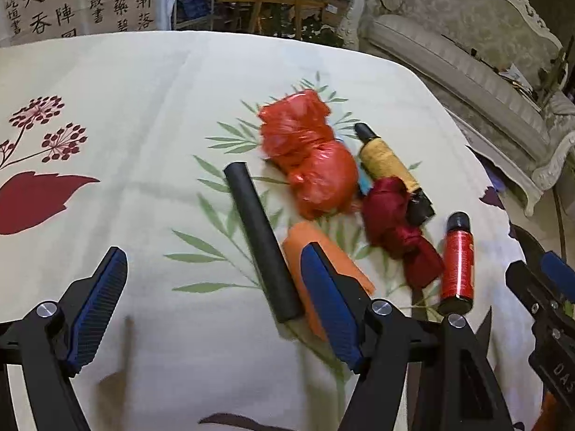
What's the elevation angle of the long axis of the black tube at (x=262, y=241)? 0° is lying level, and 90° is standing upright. 2 degrees.
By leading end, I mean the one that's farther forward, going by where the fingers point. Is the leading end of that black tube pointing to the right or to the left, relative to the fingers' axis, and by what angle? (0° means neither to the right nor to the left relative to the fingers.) 17 degrees left.
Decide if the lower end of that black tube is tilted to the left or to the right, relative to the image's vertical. Right.
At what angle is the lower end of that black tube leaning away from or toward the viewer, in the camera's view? 25 degrees toward.
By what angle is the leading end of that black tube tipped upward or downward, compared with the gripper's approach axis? 35 degrees up.
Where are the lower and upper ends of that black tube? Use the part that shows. (x=290, y=320) and (x=232, y=162)
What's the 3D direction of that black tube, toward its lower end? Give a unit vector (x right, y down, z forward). (0.38, 0.82, -0.43)
